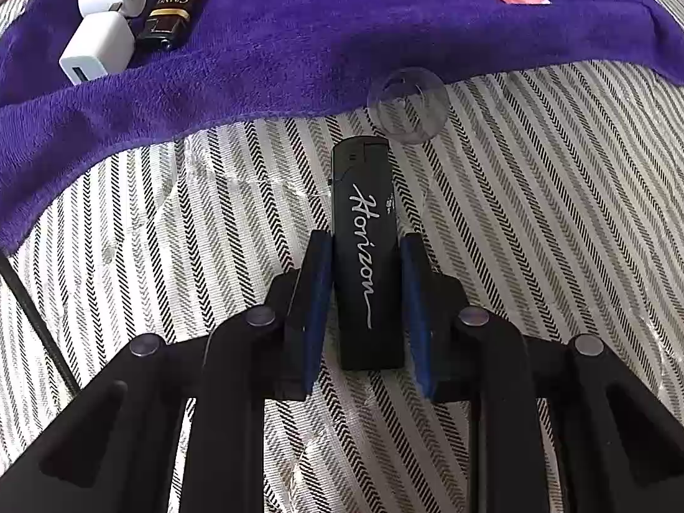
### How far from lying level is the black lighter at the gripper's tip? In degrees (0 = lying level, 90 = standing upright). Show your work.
Ends: upper (360, 136); lower (369, 371)
Axis, lower to upper (right, down, forward): (-0.03, -0.99, 0.12)
Up: (-0.01, -0.22, -0.97)
Result: 6°

